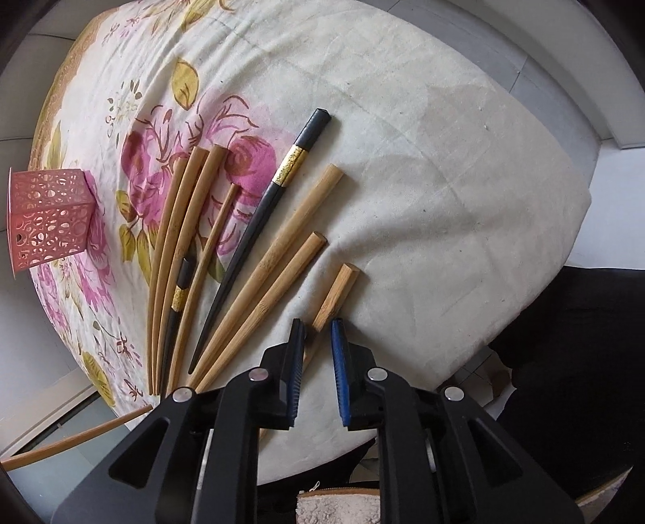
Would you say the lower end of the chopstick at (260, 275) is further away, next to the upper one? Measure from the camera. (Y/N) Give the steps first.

Ends: lower (191, 386); upper (337, 167)
Axis, upper to lower (right, down, forward): [-0.59, 0.74, 0.32]
Result: Y

